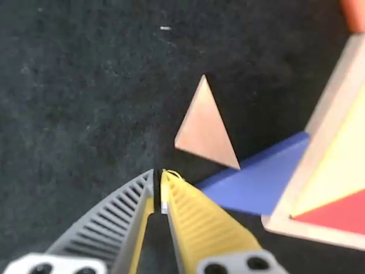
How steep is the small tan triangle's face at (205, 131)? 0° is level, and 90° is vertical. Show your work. Normal (right, down, forward): [0.05, 0.40, -0.92]
Up: [0.03, 0.41, -0.91]
Result: 1 degree
